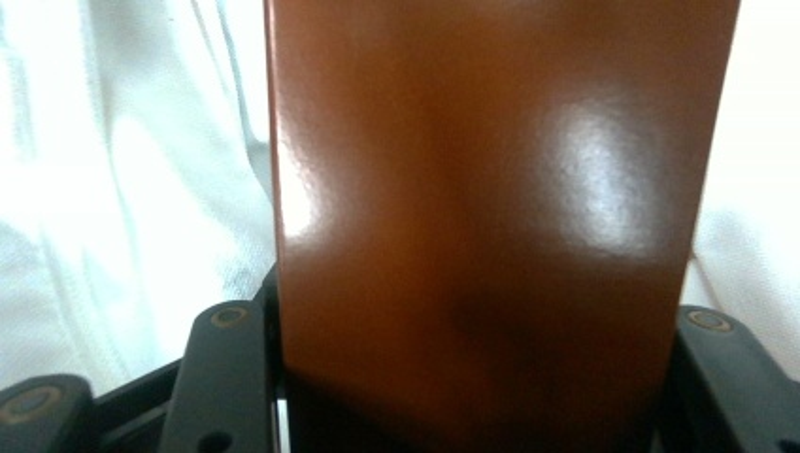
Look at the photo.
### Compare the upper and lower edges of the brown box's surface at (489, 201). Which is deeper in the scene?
Lower.

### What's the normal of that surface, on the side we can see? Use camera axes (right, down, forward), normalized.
[-0.06, 0.23, -0.97]

